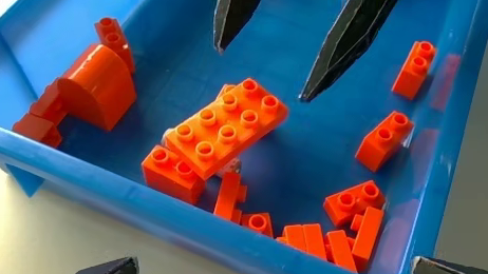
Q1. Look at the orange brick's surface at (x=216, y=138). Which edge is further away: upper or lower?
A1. The upper edge.

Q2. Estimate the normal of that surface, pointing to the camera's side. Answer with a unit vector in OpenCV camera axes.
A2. x=0.06, y=-0.60, z=-0.80

